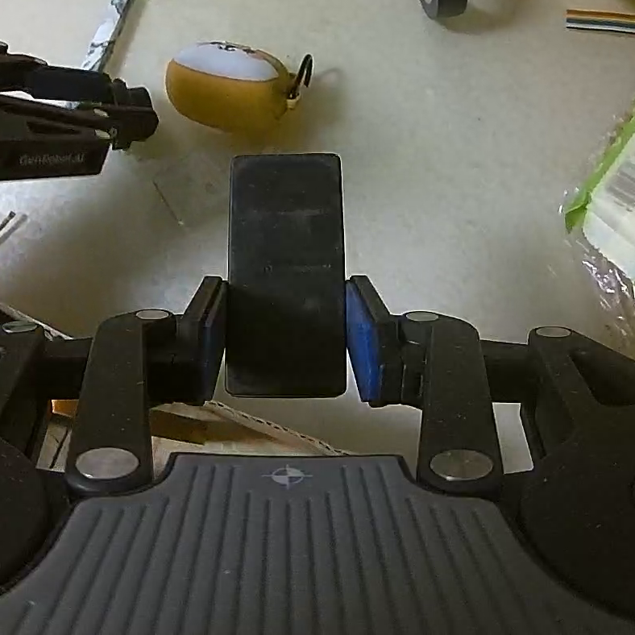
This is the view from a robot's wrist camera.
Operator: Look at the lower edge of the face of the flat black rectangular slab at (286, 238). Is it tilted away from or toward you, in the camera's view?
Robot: Toward me
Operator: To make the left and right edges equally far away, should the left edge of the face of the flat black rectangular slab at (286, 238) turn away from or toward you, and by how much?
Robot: Turn it toward me by 3°
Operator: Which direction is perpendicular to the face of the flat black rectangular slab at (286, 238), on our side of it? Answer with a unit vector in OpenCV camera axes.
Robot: (0.00, -0.23, -0.97)
